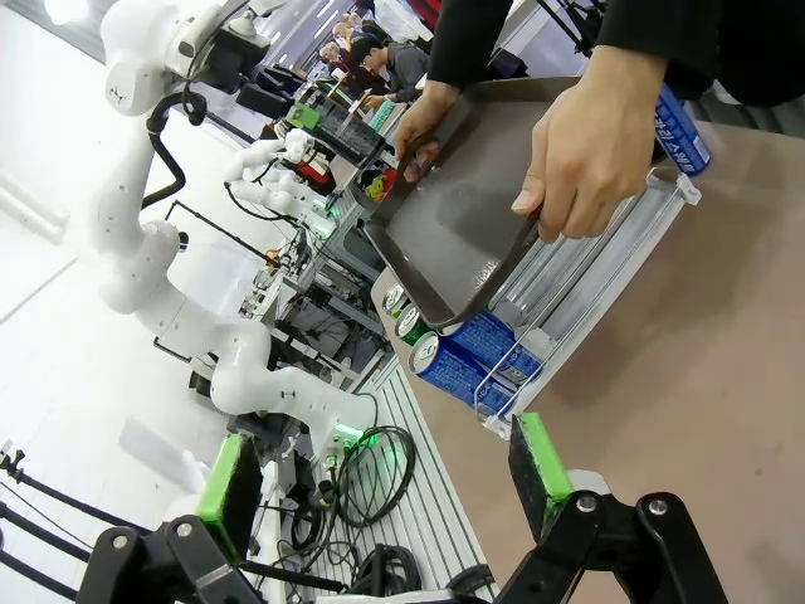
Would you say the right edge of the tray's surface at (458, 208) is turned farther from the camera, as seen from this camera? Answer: No.
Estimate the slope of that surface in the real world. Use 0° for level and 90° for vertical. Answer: 4°.
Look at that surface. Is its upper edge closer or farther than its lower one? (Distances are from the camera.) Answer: Farther.
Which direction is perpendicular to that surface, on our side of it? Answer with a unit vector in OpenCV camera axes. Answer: (-0.78, -0.44, -0.44)
